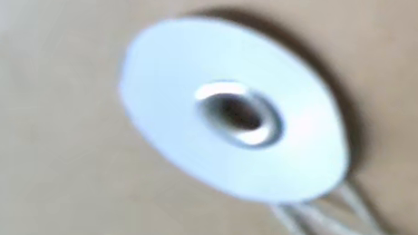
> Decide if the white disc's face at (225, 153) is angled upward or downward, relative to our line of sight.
Down.
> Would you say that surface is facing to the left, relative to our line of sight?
Yep.
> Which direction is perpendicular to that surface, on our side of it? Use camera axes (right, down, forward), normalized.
x=-0.52, y=0.63, z=-0.58
